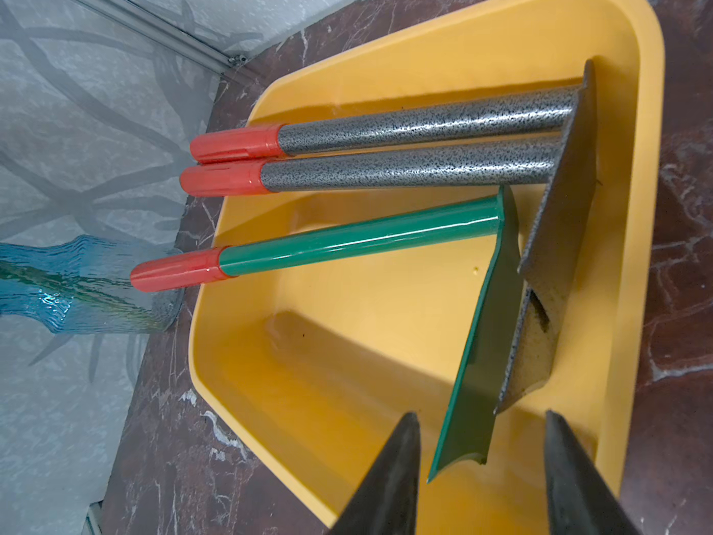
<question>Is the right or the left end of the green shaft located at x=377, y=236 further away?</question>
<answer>the left end</answer>
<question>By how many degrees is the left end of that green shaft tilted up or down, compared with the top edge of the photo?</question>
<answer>down by 10 degrees</answer>
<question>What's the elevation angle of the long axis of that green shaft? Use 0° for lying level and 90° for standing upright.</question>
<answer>14 degrees</answer>
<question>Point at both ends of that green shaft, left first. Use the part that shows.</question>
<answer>x=219, y=265 and x=504, y=213</answer>
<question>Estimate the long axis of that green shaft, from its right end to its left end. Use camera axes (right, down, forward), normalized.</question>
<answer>(-0.79, 0.10, 0.61)</answer>
